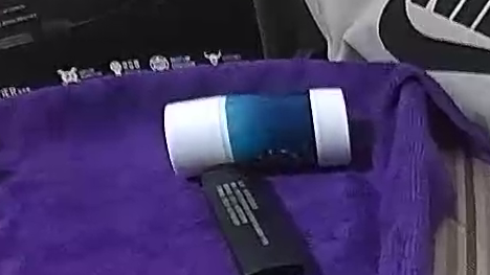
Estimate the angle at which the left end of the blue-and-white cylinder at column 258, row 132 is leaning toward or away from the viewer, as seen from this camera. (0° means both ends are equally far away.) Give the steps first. Ends: left column 164, row 140; right column 351, row 131
Axis, right to left (right, down, forward): x=-0.99, y=0.08, z=0.07
Result: 3 degrees away from the viewer
